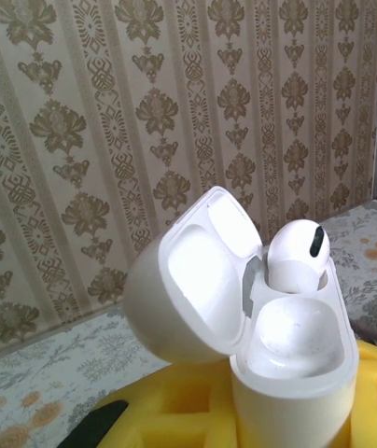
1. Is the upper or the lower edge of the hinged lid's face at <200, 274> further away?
Upper
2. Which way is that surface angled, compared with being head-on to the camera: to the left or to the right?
Right
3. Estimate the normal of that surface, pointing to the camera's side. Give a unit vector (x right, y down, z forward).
(0.77, -0.52, -0.38)
